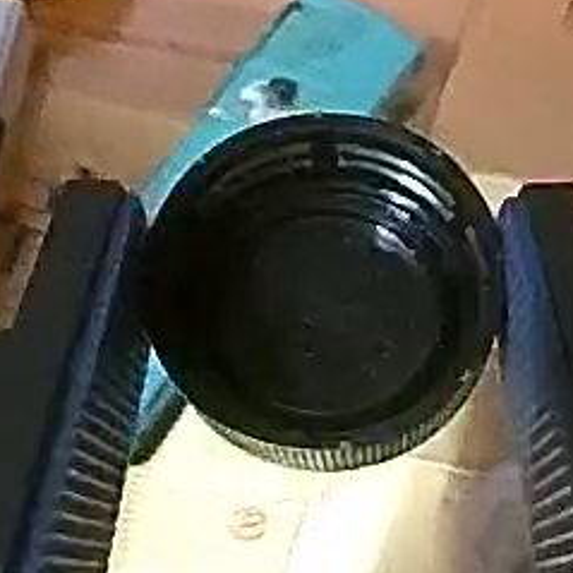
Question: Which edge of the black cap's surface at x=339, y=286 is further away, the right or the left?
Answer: left

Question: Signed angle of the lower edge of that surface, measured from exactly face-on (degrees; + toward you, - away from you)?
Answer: 2

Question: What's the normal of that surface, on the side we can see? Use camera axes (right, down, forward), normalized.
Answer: (-0.18, -0.03, -0.98)

